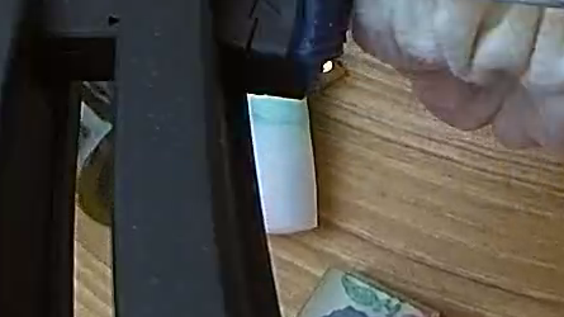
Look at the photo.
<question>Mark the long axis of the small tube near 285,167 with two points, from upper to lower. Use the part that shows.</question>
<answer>278,96 and 294,236</answer>
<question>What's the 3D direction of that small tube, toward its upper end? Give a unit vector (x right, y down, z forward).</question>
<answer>x=-0.05, y=-1.00, z=0.08</answer>
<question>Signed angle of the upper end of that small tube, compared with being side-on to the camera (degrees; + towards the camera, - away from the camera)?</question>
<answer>-4</answer>
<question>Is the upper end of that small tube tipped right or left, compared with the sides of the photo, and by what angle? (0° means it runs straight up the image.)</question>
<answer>6 deg left</answer>
